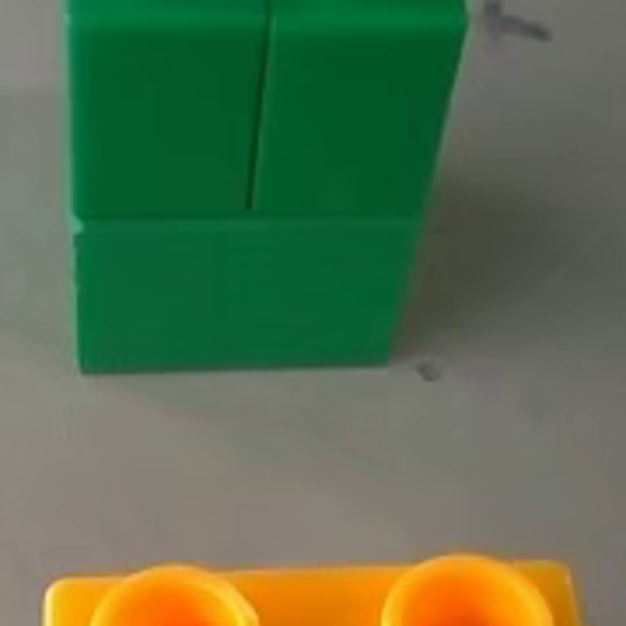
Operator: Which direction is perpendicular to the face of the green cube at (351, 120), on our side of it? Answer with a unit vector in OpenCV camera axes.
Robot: x=0.09, y=0.66, z=-0.74
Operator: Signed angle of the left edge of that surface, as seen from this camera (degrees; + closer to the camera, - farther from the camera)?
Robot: 8
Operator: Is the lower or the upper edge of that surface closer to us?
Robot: upper
